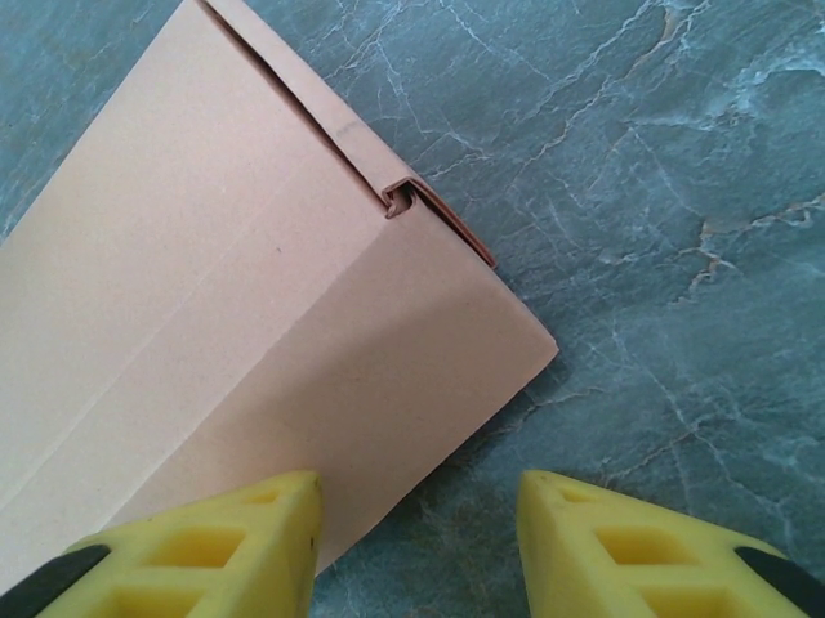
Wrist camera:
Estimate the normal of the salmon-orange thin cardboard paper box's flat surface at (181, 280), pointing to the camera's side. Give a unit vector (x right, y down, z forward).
x=-0.48, y=-0.21, z=-0.85
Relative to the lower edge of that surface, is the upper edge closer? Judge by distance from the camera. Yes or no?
no
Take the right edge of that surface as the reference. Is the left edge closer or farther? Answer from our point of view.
farther
